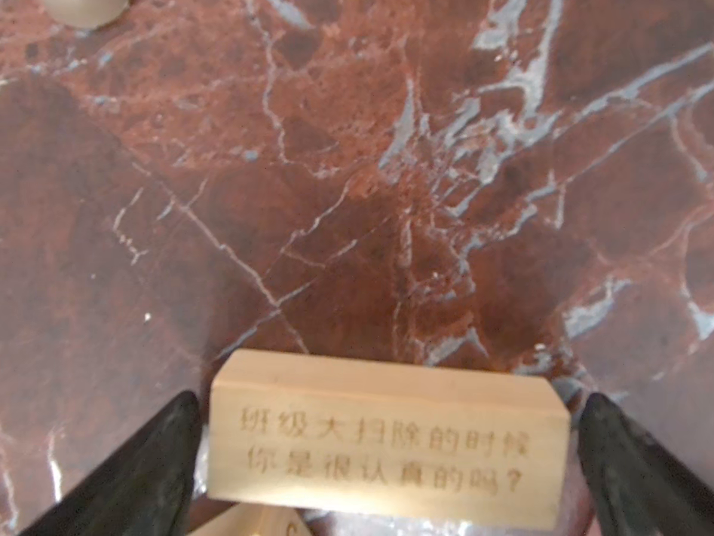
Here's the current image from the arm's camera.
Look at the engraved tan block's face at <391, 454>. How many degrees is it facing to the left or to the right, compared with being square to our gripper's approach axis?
to the left by 1°
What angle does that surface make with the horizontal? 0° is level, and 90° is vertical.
4°
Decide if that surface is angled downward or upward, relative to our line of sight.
downward
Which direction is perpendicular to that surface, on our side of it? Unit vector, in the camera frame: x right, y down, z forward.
x=-0.08, y=0.22, z=-0.97
